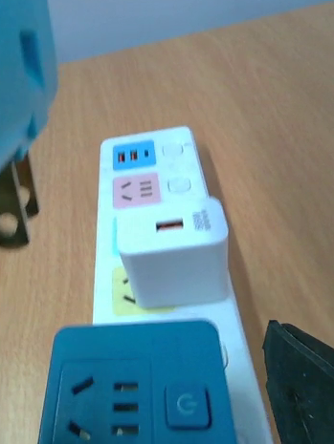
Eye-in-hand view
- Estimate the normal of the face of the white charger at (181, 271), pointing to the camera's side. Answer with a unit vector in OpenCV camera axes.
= [0.09, 0.73, -0.67]
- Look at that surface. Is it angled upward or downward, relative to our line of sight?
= downward
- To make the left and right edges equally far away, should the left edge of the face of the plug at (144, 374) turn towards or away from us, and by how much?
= turn it towards us by 7°
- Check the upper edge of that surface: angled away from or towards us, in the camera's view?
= away from us
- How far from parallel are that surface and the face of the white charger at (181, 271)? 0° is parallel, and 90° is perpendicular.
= 89°
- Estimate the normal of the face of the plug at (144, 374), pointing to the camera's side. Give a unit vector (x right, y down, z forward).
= [-0.08, -0.68, -0.72]
